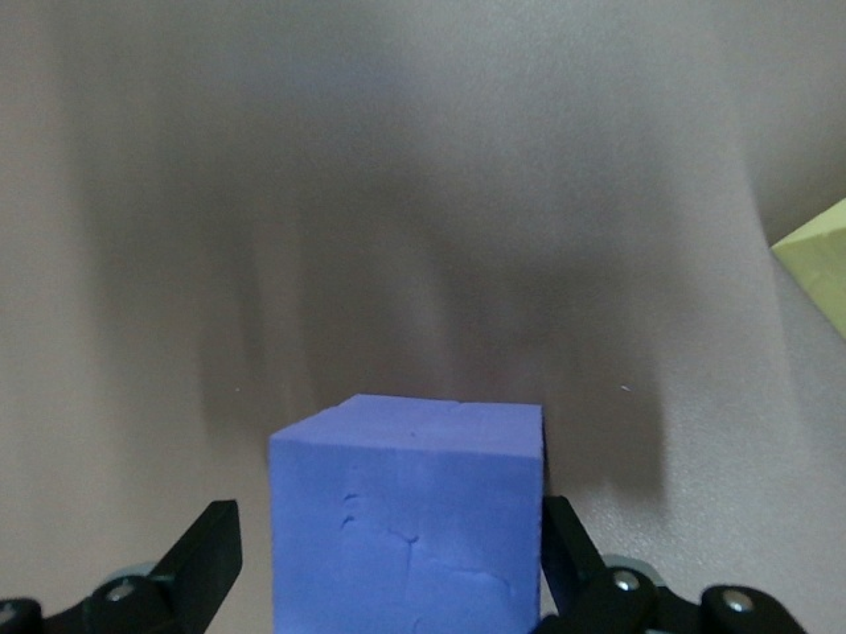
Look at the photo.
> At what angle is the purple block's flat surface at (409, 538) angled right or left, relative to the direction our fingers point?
13 degrees left
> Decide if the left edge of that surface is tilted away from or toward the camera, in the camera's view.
Away
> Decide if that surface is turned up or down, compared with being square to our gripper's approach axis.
Up
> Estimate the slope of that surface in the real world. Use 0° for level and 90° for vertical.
3 degrees
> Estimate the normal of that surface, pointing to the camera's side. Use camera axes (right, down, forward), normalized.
(-0.22, -0.04, -0.98)
